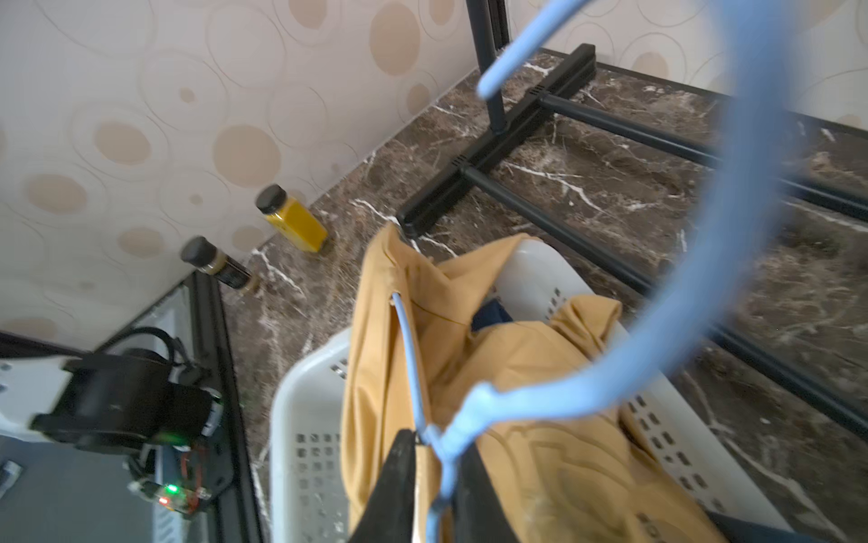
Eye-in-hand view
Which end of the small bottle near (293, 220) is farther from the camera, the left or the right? Right.
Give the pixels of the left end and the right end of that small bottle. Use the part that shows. (261, 191) and (322, 246)
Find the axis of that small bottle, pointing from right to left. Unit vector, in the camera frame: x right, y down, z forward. (-0.39, -0.50, -0.77)
